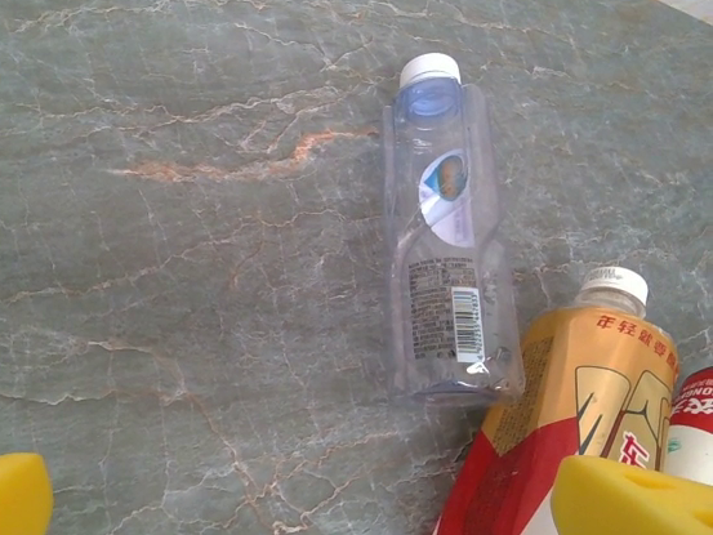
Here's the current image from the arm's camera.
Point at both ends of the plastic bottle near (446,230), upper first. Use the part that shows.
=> (431,53) and (460,399)
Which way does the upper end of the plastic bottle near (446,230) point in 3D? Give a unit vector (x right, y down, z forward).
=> x=0.00, y=-0.88, z=0.47
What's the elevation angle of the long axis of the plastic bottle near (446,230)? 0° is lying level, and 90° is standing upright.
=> 3 deg
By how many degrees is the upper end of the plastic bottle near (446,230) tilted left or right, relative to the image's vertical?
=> Left by 5 deg
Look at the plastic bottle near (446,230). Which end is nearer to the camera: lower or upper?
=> The lower end
